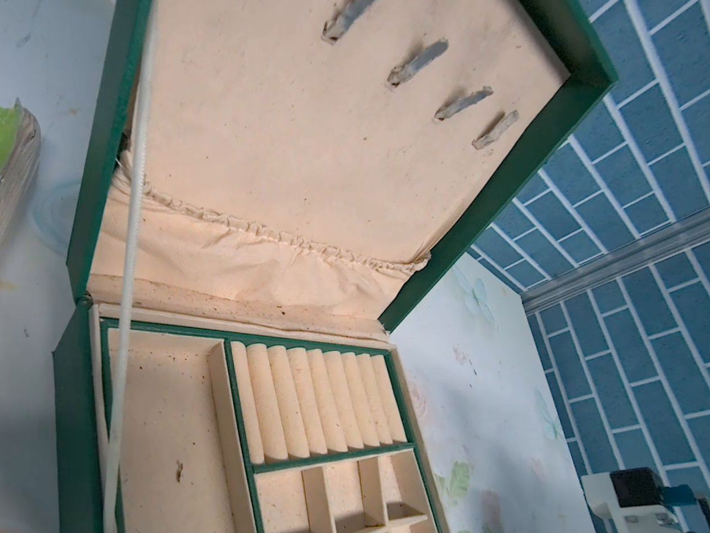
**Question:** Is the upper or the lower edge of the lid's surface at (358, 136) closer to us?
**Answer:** The upper edge.

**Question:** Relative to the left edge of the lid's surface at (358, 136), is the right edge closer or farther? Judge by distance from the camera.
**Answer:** Farther.

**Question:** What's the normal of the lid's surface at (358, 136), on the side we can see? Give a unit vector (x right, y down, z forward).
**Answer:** x=0.52, y=0.62, z=-0.59

